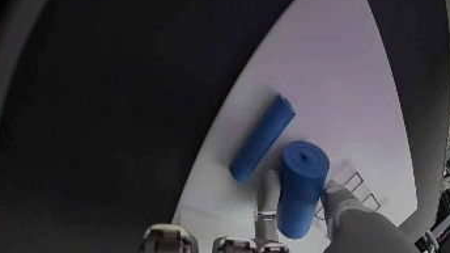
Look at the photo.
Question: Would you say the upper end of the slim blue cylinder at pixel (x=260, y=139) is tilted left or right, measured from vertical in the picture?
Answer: Right

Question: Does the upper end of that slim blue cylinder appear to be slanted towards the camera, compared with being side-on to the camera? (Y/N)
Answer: Y

